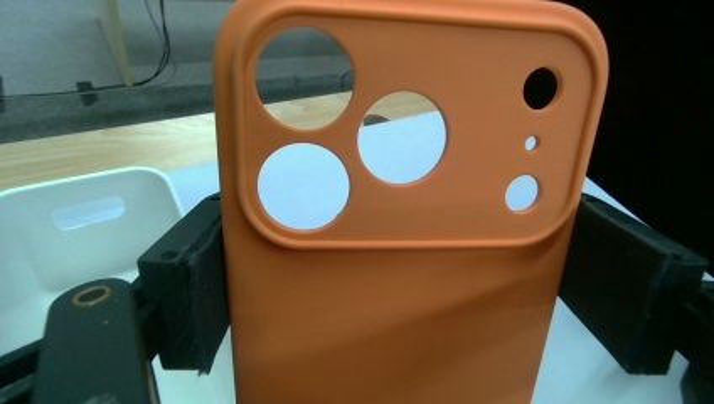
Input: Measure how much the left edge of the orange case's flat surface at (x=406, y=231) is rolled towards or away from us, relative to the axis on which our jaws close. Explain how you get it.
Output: Normal (right, down, forward): x=0.11, y=0.31, z=-0.95
Line between the fingertips: x=1.00, y=0.00, z=0.00
Result: 6 degrees towards
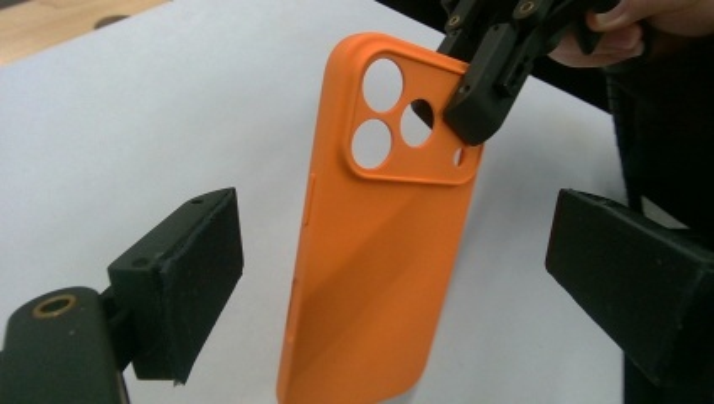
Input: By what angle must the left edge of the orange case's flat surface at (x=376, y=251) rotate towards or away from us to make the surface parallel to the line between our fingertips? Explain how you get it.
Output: Normal (right, down, forward): x=0.46, y=0.32, z=-0.83
Line between the fingertips: x=1.00, y=0.00, z=0.00
Result: Turn it 27 degrees away from us
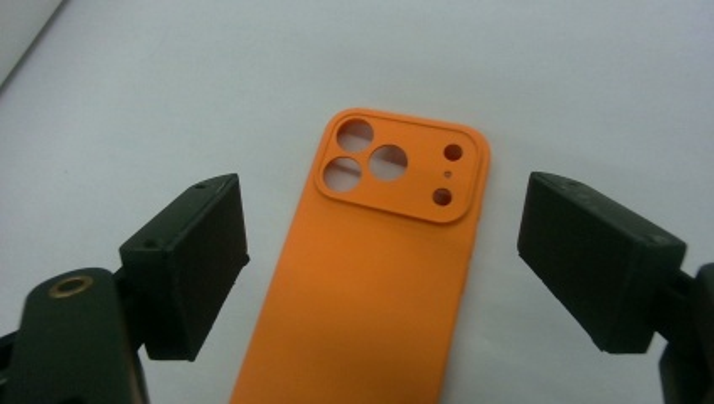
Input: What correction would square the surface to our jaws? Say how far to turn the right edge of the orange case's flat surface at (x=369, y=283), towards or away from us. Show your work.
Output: Normal (right, down, forward): x=-0.17, y=-0.30, z=-0.94
Line between the fingertips: x=1.00, y=0.01, z=0.01
Result: Turn it 10 degrees away from us
